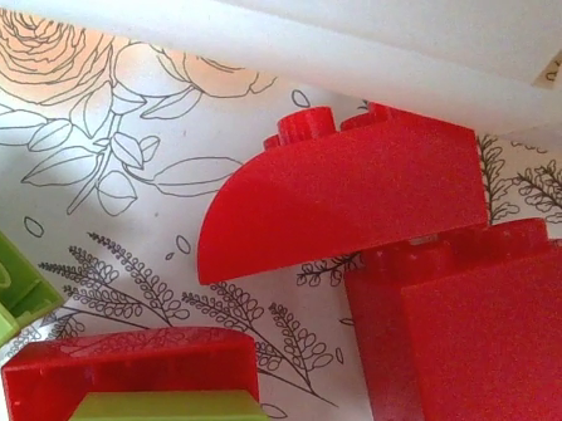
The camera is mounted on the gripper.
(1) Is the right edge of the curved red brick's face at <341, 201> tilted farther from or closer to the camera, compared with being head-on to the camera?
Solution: Farther from the camera
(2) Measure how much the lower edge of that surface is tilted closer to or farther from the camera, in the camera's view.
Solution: 4 deg closer to the camera
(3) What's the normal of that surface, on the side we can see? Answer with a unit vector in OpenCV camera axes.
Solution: [0.17, -0.06, -0.98]
